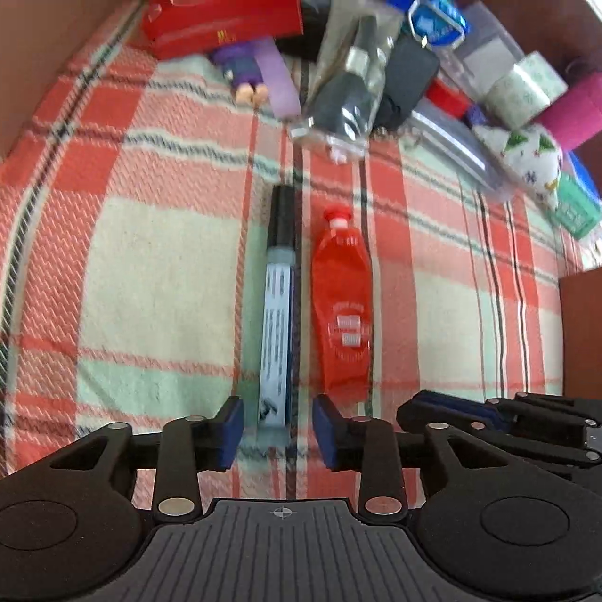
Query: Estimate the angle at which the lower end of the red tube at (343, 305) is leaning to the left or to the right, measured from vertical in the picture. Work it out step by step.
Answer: Ends: lower (343, 407); upper (339, 204)
Result: 1° right.
